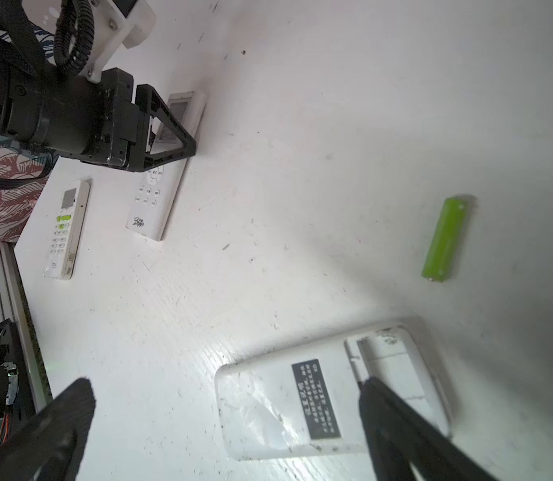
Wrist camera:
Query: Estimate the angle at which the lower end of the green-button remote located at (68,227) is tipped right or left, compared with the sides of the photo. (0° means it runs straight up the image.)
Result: left by 14 deg
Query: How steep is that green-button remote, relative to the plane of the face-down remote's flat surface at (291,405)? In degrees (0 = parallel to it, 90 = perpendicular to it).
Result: 1 deg
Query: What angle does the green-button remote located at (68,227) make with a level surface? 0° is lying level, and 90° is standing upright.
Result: 1 deg
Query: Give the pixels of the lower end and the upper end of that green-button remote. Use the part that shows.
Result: (55,279) and (81,176)
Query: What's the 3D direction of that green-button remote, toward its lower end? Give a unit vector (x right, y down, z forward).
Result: x=-0.12, y=0.97, z=-0.20
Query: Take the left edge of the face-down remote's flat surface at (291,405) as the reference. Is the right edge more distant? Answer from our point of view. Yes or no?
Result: no
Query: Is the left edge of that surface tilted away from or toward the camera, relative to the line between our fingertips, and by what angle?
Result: away from the camera by 35 deg
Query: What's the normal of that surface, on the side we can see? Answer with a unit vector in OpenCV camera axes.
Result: x=-0.42, y=-0.22, z=-0.88
